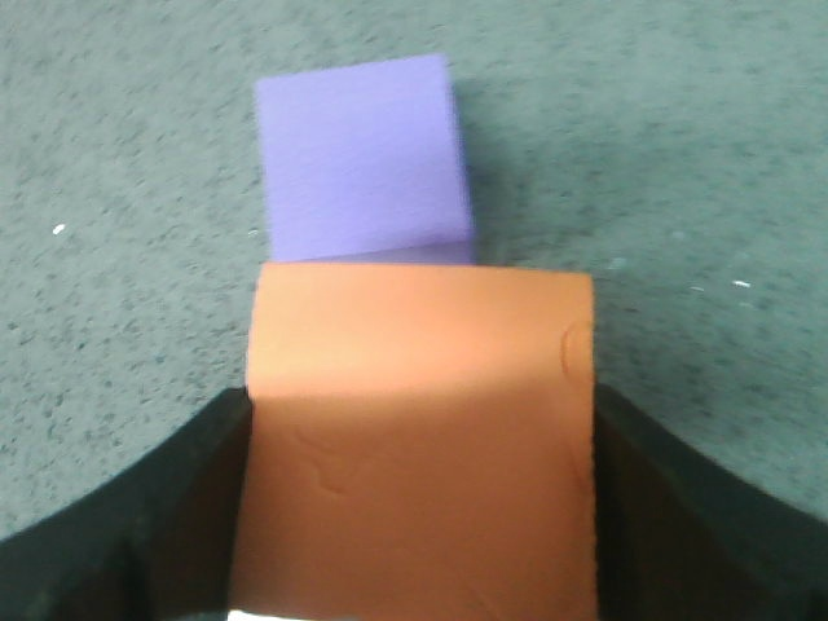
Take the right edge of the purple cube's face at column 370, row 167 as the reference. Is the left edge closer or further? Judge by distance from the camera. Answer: further
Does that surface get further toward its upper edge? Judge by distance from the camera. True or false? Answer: true
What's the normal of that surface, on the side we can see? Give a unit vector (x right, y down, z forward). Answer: x=-0.13, y=-0.17, z=-0.98
